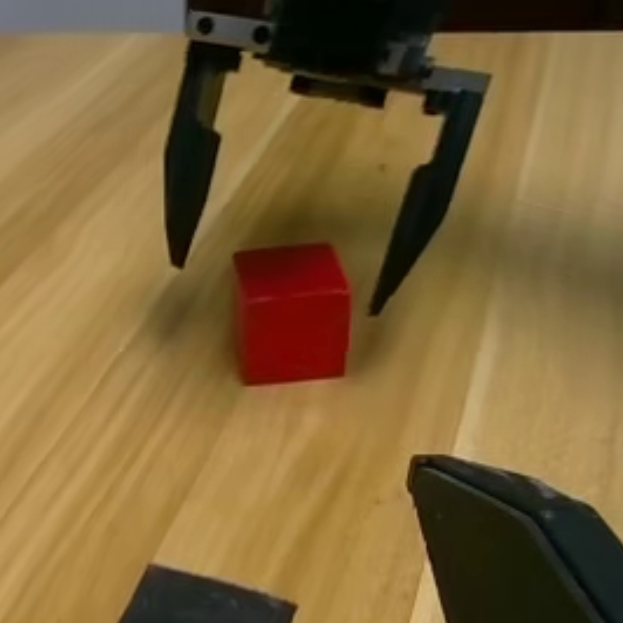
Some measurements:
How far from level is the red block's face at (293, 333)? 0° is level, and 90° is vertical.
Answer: 84 degrees
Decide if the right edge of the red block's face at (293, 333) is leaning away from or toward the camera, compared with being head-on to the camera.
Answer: away from the camera
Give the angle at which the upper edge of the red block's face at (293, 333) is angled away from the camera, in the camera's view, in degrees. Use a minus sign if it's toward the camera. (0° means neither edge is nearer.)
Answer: -28
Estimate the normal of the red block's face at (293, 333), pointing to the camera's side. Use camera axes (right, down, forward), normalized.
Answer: (0.21, 0.44, -0.87)
